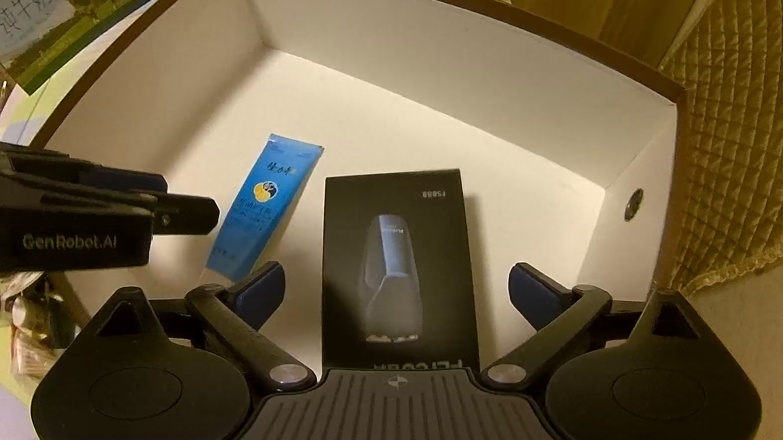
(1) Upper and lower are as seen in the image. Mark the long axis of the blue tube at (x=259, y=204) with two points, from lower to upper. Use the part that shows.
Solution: (x=220, y=275) and (x=302, y=134)
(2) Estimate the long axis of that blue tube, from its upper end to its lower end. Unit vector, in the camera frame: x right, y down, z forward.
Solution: x=-0.31, y=0.82, z=-0.48
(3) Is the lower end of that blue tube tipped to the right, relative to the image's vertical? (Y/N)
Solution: N
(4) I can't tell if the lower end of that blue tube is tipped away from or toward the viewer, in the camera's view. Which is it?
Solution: toward the viewer
